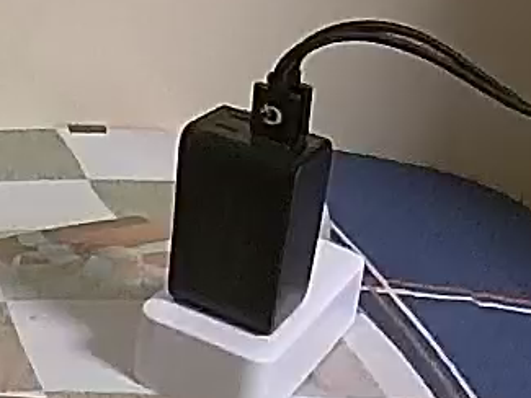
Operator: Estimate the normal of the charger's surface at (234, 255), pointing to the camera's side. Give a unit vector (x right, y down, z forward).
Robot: (-0.31, 0.33, -0.89)
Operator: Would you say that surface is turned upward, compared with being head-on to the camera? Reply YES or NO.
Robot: NO
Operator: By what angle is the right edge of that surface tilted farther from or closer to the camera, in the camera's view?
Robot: Closer to the camera by 21°.
